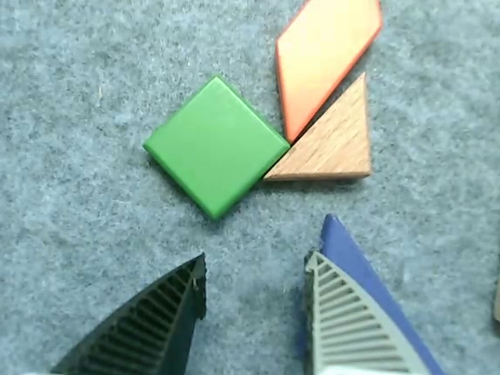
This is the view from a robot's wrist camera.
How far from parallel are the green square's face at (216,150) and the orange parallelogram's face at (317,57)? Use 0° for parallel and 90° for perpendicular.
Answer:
3 degrees
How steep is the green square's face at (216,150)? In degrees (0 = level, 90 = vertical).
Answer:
1 degree
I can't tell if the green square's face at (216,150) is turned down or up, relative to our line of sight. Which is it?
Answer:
Up
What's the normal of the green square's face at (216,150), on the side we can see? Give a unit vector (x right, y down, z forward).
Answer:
[0.03, -0.16, -0.99]
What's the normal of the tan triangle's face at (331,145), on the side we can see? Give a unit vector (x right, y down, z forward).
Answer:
[0.04, -0.16, -0.99]
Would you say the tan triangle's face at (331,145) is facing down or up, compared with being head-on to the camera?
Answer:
Up
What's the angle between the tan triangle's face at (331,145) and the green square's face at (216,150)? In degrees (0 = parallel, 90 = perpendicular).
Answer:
1 degree
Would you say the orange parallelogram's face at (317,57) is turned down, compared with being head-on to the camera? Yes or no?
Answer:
No
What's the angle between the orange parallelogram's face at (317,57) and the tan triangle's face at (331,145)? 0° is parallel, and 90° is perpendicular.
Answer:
3 degrees
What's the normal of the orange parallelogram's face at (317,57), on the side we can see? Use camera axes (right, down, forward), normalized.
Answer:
[0.00, -0.11, -0.99]
